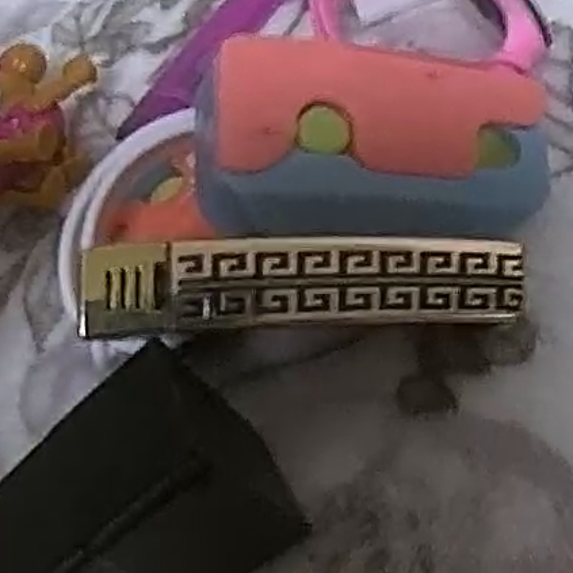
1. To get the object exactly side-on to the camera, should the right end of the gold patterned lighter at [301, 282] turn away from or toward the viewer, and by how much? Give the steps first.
Ends: right [524, 287]; left [80, 292]
Axis, left to right (right, down, forward): [0.99, 0.01, 0.15]
Result: Turn it toward the viewer by 10°
